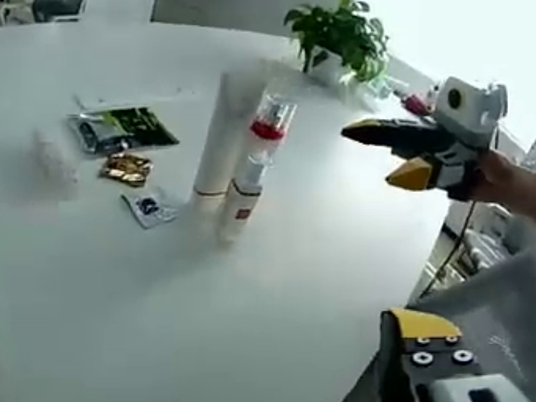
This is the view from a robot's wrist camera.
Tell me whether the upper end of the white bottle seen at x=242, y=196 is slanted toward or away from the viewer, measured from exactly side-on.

toward the viewer

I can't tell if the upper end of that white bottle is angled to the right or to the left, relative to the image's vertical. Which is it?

to the right

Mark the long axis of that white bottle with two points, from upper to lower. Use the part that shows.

x=260, y=150 and x=223, y=241

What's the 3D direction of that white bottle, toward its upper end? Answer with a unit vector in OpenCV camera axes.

x=0.36, y=-0.77, z=-0.52

